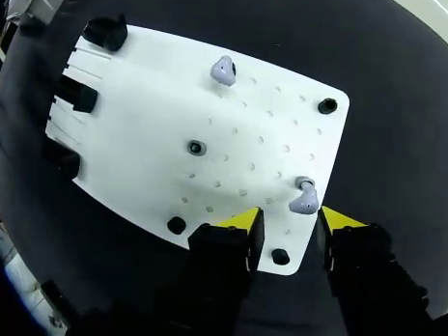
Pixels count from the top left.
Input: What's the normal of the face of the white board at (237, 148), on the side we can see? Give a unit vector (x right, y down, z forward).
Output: x=-0.11, y=0.06, z=-0.99
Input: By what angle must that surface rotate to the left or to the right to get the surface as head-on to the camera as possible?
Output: Turn it right by 2 degrees.
